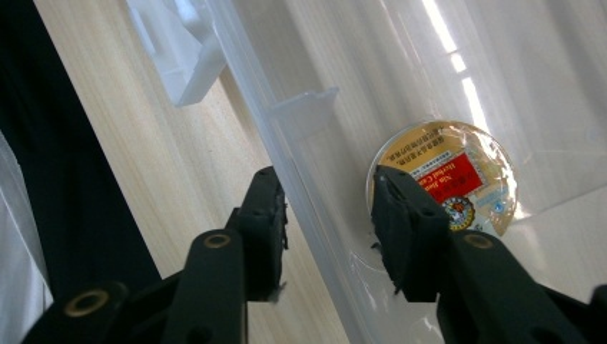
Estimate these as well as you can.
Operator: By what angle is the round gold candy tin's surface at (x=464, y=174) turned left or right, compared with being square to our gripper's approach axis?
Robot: 3 degrees left
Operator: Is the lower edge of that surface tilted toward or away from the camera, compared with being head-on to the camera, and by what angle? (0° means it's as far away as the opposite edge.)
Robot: 4 degrees away from the camera
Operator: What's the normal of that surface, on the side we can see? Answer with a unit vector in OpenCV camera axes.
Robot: (-0.04, 0.05, -1.00)
